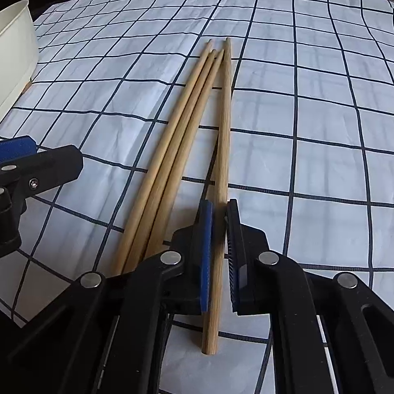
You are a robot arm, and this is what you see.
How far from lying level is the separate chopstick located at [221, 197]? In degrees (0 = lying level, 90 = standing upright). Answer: 0°
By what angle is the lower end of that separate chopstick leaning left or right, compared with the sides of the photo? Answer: 3° left
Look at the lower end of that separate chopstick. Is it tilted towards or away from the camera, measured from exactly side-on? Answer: towards the camera
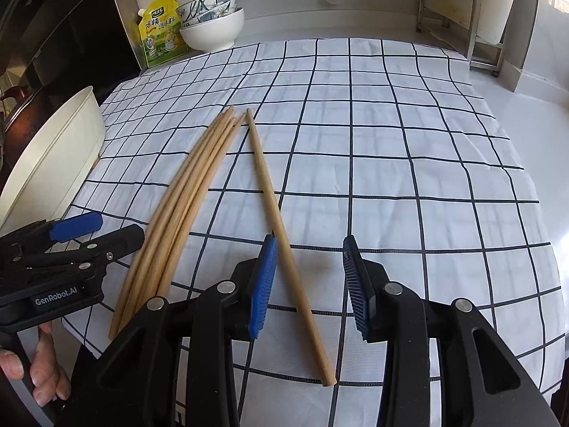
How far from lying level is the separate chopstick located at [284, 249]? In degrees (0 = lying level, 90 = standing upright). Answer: 0°
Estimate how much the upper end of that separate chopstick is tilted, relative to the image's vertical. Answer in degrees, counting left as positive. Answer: 17
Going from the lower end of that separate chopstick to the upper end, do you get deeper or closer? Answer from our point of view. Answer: deeper
